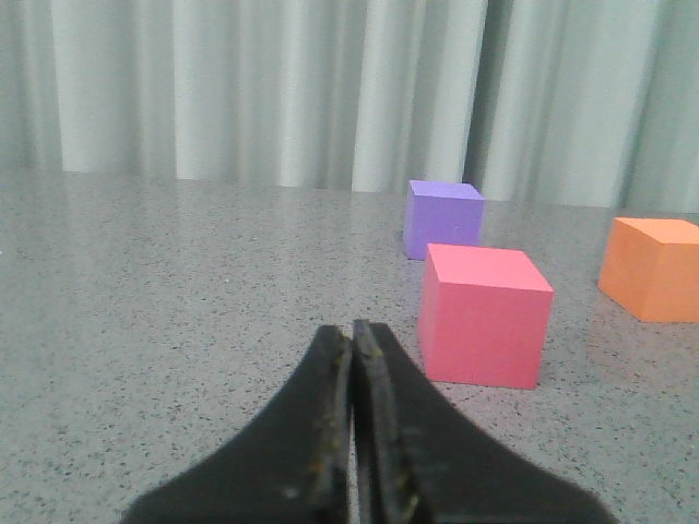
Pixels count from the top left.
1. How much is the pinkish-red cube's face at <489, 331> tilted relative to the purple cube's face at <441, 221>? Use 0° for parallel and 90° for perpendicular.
4°
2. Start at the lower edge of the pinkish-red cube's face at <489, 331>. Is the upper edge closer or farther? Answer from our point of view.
Closer
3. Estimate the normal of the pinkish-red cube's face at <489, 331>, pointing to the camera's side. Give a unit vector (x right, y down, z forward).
[-0.07, 0.37, -0.93]
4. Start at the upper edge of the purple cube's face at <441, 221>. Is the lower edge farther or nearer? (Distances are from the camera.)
Farther
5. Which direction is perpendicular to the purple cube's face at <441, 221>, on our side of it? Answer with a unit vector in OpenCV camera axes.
[-0.01, 0.40, -0.92]
